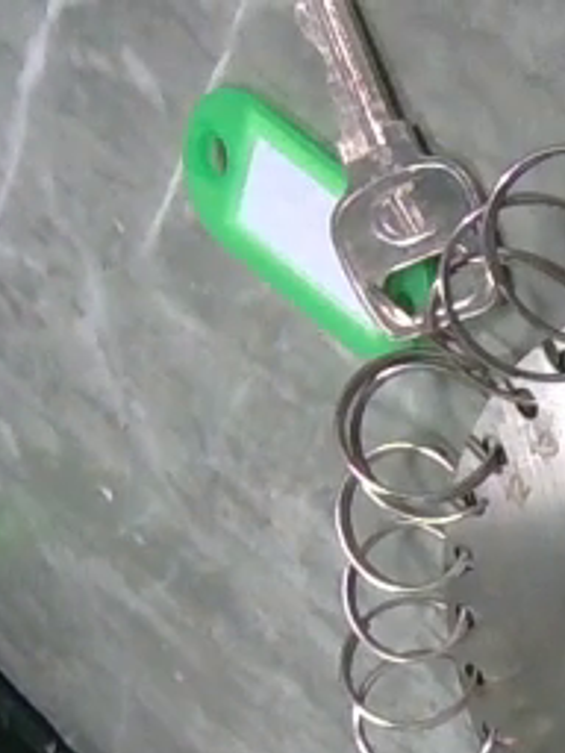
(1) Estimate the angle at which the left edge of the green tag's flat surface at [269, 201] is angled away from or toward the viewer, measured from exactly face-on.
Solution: Away by 55°
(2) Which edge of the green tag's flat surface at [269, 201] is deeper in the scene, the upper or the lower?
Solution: Lower
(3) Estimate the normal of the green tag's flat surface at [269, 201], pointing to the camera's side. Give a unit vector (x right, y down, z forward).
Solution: [-0.80, 0.24, -0.55]
